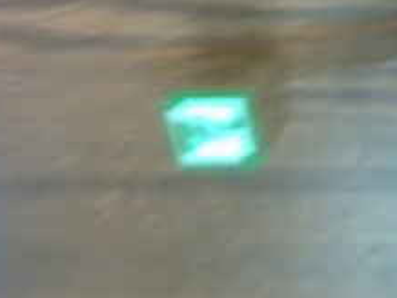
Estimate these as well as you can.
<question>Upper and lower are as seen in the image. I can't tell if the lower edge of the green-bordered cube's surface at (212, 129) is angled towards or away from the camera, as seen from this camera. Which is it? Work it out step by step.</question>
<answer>Normal (right, down, forward): x=-0.36, y=0.52, z=-0.77
Result: Away from the camera.</answer>
